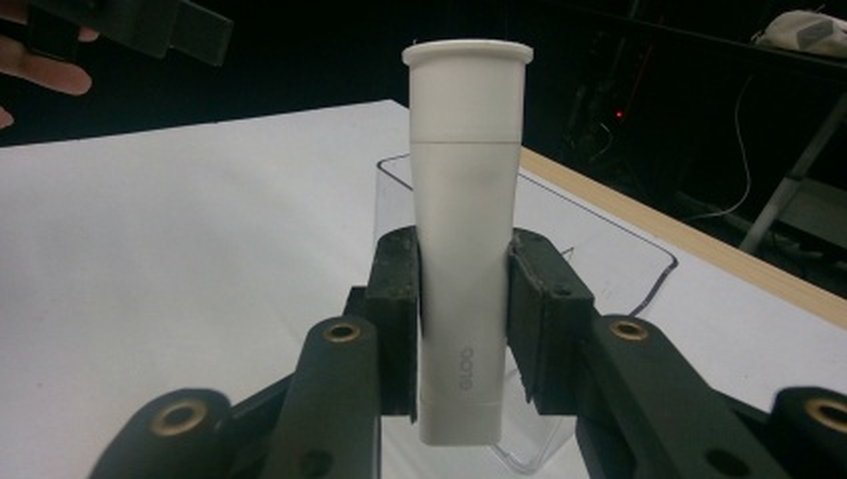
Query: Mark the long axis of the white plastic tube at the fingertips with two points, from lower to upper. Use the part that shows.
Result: 462,445 and 466,40
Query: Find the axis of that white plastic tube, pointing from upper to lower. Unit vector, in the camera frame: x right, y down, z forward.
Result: x=0.03, y=0.91, z=0.41
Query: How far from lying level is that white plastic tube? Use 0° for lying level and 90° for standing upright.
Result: 77 deg
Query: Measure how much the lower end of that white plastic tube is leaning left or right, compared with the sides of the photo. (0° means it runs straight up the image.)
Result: 1 deg left
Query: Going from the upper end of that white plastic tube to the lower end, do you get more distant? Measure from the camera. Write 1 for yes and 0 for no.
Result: 1
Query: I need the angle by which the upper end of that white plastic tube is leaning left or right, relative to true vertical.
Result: 10 deg left
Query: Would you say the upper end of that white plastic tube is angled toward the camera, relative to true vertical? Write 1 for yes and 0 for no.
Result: 0
